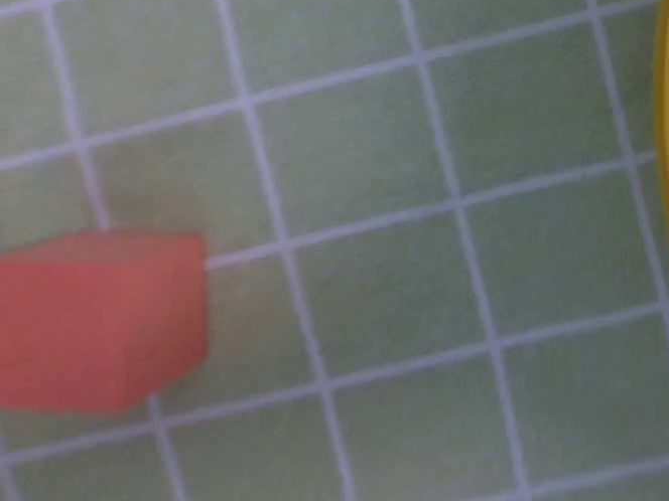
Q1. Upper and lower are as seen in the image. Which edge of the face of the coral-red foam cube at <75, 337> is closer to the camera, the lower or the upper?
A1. Upper

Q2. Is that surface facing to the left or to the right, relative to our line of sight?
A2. Left

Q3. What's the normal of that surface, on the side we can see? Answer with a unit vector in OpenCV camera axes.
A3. (-0.36, 0.14, -0.92)

